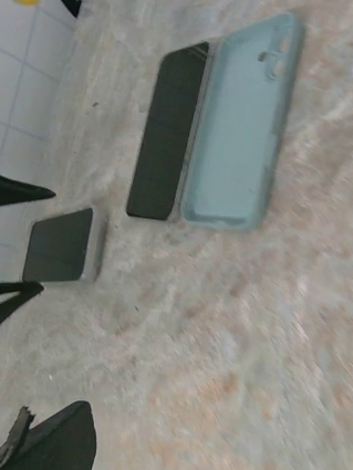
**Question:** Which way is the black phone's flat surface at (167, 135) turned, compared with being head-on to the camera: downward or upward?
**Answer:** Upward

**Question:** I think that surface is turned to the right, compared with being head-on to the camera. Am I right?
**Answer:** Nope

